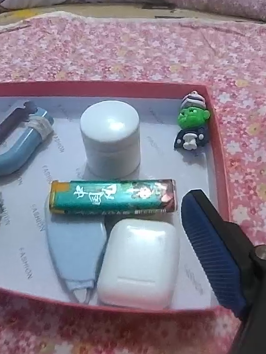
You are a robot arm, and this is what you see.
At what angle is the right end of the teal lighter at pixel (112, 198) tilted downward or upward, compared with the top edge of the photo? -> up by 1 deg
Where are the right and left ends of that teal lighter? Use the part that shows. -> (175, 195) and (49, 197)
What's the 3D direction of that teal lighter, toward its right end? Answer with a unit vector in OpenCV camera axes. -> (1.00, -0.03, 0.02)
